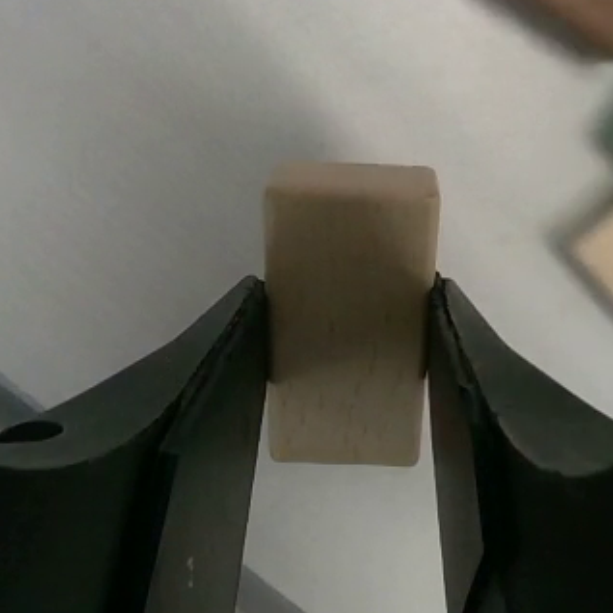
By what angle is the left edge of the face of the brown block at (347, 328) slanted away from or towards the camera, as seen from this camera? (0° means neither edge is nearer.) Away from the camera by 5°.
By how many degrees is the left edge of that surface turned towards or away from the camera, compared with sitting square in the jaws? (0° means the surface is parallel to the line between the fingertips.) Away from the camera by 2°.
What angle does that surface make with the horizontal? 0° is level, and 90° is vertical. 6°.
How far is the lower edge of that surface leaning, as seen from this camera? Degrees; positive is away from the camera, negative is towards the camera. 29
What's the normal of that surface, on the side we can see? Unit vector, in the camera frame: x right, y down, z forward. x=-0.12, y=0.46, z=-0.88
